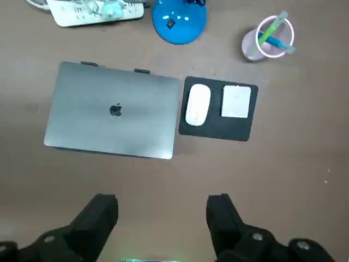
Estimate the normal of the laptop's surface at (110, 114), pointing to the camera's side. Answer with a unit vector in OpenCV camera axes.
x=0.11, y=-0.12, z=-0.99
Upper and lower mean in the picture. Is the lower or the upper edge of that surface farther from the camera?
upper
